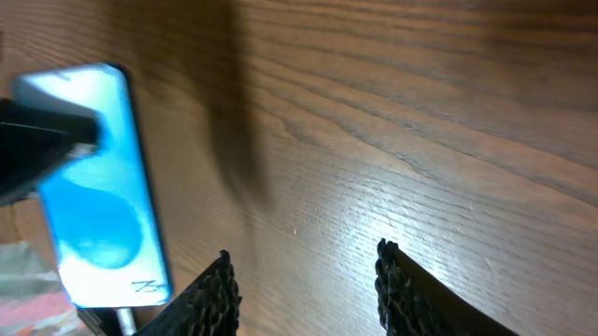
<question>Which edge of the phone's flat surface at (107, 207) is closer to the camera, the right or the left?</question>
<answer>Right</answer>
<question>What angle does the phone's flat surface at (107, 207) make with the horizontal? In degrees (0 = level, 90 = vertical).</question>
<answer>27°</answer>
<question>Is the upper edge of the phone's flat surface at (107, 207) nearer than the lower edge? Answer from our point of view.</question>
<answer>Yes</answer>
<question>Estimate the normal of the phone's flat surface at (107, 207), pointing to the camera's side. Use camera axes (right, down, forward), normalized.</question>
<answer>[-0.10, 0.22, -0.97]</answer>
